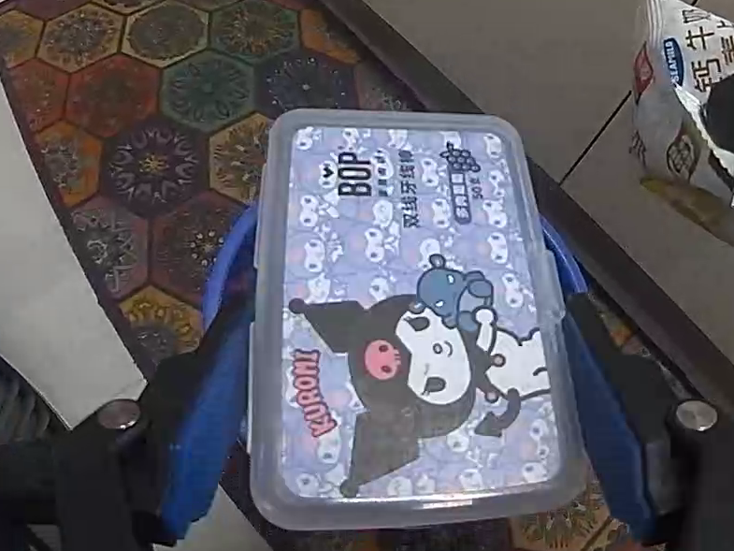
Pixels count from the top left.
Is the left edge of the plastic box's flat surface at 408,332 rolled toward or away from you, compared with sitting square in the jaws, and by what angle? 6 degrees toward
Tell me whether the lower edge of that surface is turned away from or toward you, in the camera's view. toward
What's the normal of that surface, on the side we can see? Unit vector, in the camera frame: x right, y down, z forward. [0.06, -0.37, -0.93]
